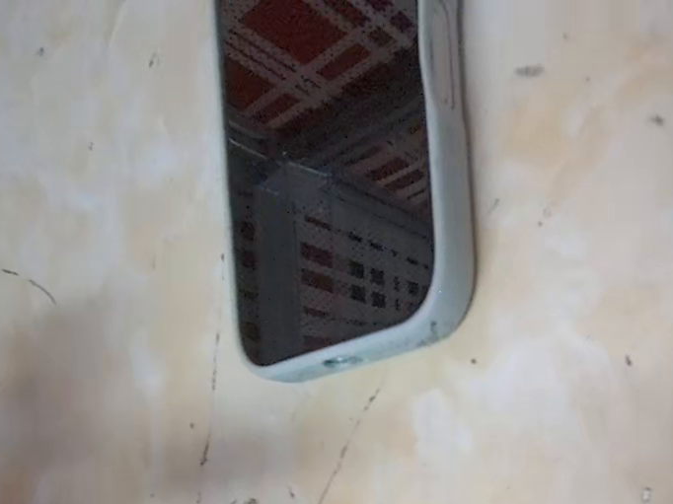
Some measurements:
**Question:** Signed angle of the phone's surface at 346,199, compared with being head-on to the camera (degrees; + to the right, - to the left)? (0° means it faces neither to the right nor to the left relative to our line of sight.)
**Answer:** -53

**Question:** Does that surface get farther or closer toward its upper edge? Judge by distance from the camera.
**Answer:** farther

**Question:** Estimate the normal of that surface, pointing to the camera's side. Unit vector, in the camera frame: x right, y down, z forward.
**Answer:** x=-0.77, y=-0.26, z=-0.58

